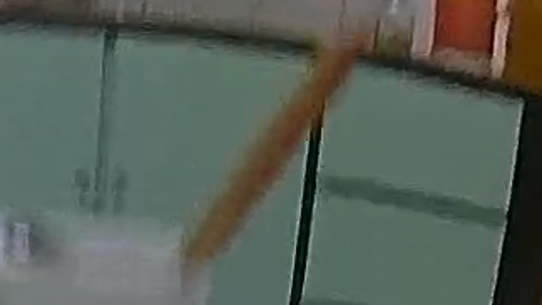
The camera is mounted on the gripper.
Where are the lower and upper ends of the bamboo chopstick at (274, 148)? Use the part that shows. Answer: (188, 268) and (360, 30)
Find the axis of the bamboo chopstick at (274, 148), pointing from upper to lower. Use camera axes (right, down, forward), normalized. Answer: [-0.57, 0.80, 0.21]
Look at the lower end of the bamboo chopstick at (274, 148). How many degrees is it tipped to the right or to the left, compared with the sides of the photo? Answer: left by 36°
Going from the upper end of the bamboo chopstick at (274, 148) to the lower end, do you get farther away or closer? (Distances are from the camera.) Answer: farther away
